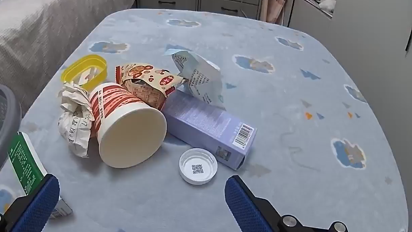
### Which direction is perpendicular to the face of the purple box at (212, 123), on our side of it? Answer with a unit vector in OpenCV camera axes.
[0.16, -0.69, -0.71]

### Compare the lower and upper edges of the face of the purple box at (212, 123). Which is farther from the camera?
upper

